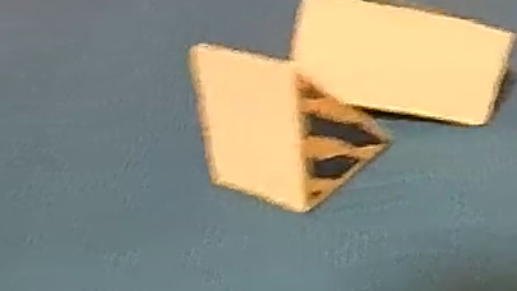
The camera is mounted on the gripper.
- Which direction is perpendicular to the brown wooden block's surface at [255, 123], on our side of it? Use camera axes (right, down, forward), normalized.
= (-0.61, 0.48, -0.63)
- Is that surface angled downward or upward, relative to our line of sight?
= downward
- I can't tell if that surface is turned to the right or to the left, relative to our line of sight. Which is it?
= to the left
